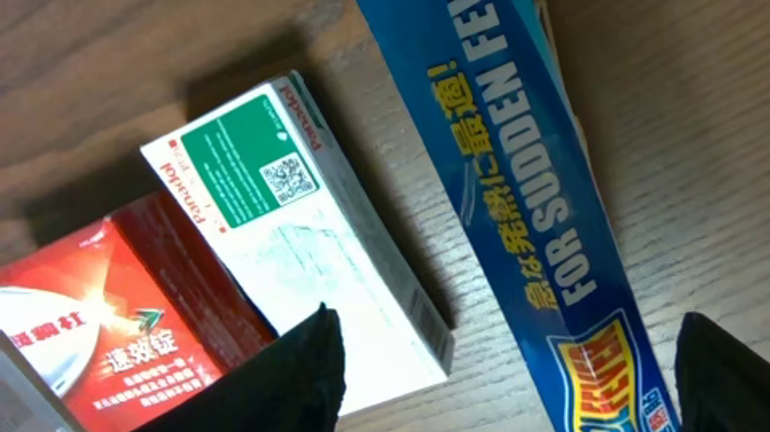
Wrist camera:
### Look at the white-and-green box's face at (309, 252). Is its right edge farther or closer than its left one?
Closer

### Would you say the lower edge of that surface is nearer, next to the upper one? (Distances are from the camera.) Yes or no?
No

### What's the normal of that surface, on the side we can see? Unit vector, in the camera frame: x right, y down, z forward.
[-0.23, 0.41, -0.88]

